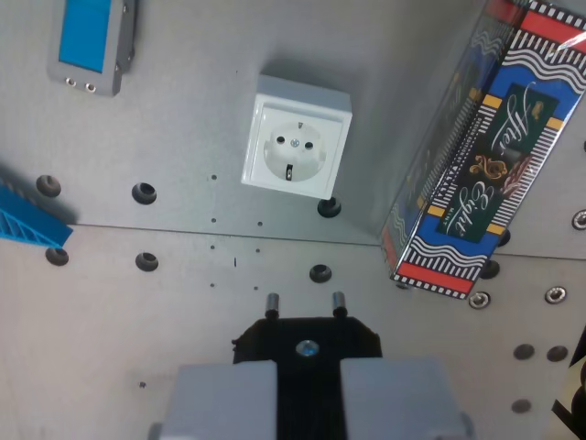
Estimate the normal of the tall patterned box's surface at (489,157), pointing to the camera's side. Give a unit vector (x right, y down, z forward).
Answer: x=0.01, y=0.43, z=-0.90
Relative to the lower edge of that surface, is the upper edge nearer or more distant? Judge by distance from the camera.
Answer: Nearer.
